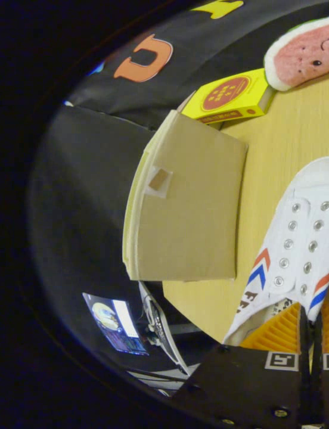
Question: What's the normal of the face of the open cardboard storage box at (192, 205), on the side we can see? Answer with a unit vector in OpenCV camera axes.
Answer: (0.19, -0.07, -0.98)

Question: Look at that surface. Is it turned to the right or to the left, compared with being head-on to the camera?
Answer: right

